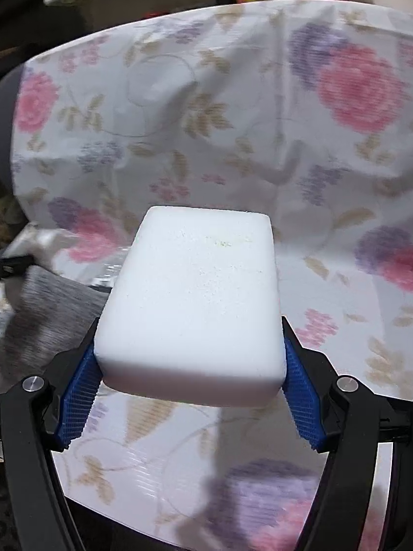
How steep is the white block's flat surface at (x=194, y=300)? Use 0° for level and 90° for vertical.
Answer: 12°
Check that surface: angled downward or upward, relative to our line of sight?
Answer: upward
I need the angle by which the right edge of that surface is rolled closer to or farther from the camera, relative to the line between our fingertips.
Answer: 0°
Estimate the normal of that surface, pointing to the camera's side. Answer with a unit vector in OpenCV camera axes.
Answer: x=0.04, y=-0.69, z=-0.72
